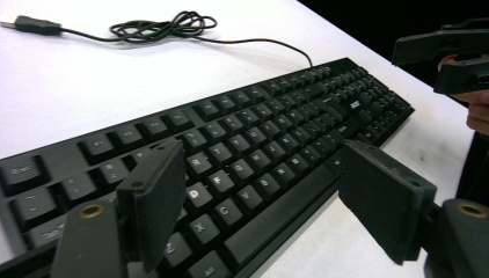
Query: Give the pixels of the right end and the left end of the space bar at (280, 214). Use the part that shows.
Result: (330, 169) and (227, 261)
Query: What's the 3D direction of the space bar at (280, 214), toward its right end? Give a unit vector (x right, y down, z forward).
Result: x=0.69, y=-0.35, z=0.63
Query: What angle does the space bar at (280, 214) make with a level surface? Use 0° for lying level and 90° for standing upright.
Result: 0°
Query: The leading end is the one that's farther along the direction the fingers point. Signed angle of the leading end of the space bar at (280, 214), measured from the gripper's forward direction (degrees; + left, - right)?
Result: -44
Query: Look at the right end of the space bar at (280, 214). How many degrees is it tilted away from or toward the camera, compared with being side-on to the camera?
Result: Away by 39°
